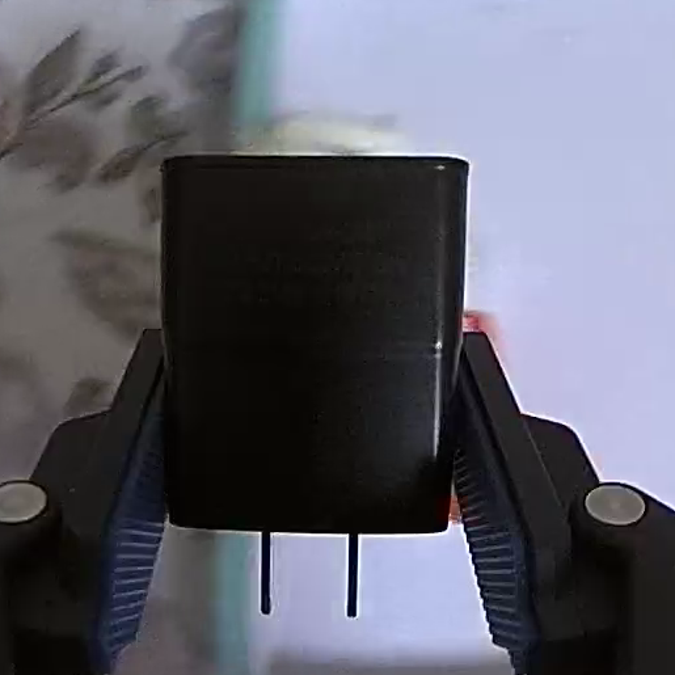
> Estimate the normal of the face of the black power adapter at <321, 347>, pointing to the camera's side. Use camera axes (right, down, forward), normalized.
x=-0.01, y=0.11, z=-0.99
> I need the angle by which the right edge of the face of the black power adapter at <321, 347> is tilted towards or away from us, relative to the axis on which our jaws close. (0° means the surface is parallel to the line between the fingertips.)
towards us by 3 deg
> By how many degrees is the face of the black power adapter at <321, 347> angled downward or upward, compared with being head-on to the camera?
downward by 7 deg
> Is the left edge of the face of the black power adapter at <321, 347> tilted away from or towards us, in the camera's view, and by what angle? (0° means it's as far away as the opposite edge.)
away from us by 2 deg
